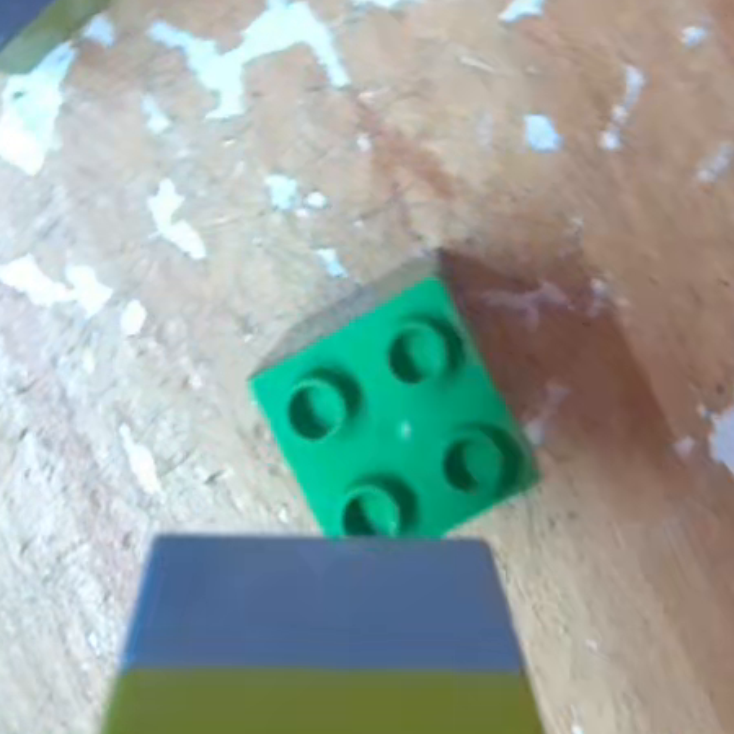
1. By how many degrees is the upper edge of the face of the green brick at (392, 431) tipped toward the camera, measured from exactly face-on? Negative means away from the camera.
11
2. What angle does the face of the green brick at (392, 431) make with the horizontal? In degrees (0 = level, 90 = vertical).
3 deg
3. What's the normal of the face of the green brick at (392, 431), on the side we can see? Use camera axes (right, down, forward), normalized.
(-0.10, 0.14, -0.99)
